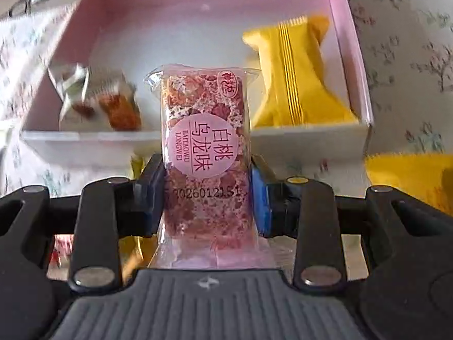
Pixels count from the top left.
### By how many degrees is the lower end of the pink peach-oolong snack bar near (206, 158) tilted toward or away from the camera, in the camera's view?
7 degrees toward the camera

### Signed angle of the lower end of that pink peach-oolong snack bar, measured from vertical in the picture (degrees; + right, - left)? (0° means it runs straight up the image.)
4

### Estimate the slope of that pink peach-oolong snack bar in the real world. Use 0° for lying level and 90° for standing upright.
23 degrees

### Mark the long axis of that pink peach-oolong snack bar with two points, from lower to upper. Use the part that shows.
(213, 250) and (199, 65)

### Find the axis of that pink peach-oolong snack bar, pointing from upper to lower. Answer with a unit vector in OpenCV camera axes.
(0.09, 0.99, -0.09)

